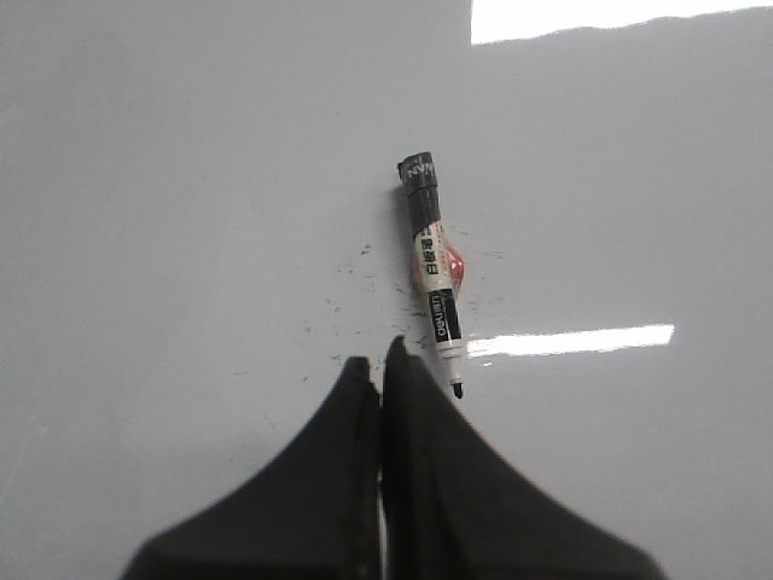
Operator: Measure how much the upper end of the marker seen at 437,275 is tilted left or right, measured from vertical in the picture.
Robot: Left by 10 deg.
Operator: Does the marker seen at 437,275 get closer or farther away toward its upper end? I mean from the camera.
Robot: Farther away.
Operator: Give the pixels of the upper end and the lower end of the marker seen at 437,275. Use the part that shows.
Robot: 415,154 and 459,398
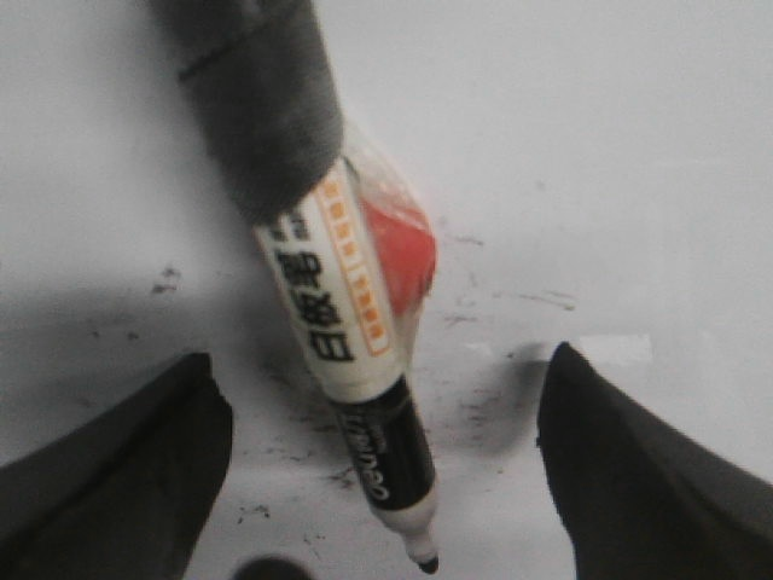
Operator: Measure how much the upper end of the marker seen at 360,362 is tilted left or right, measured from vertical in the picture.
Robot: Left by 19 deg.
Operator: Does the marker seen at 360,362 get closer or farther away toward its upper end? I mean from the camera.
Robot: Closer.
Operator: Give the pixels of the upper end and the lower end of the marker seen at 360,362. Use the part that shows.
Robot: 296,173 and 430,573
